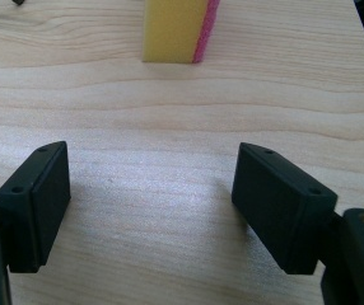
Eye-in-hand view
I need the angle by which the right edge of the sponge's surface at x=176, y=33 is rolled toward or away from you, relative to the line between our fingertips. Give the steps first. Normal (right, down, forward): (0.02, 0.89, -0.46)
Line between the fingertips: (0.98, 0.01, 0.19)
Result: toward me by 4°
